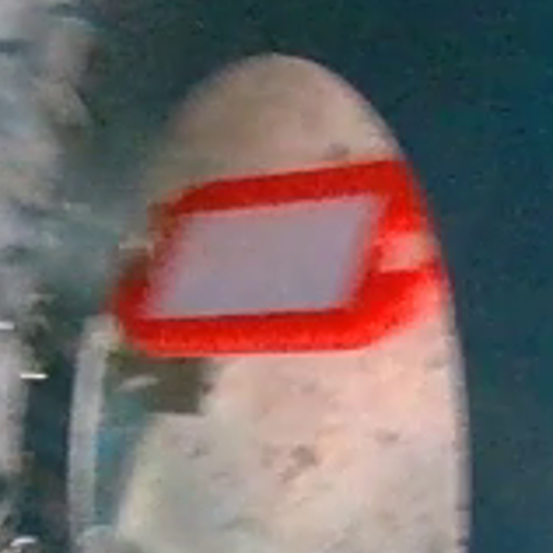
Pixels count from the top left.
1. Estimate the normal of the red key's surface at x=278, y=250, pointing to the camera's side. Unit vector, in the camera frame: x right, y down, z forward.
x=-0.70, y=-0.47, z=-0.54
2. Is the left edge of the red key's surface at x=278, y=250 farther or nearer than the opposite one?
farther
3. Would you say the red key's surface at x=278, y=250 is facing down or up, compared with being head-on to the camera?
up
